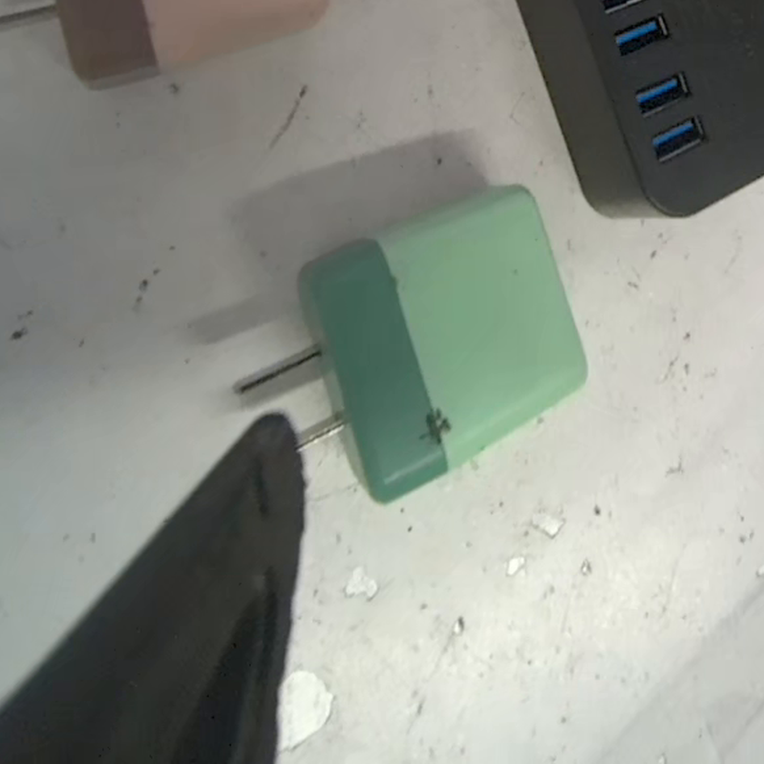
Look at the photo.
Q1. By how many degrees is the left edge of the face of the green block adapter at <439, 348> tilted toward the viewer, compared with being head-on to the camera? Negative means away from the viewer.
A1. 14

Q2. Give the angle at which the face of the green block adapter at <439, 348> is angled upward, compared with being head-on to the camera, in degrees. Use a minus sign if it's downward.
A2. -8

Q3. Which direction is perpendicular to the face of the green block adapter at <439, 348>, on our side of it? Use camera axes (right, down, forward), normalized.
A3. x=0.18, y=0.16, z=-0.97

